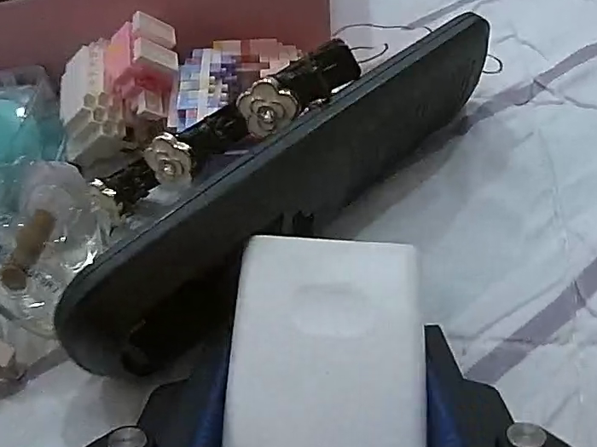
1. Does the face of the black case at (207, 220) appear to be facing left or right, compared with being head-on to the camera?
right
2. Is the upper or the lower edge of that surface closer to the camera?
upper
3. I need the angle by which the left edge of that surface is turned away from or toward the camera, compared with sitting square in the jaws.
44° toward
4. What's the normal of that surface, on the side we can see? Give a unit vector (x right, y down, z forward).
[0.67, 0.39, -0.63]
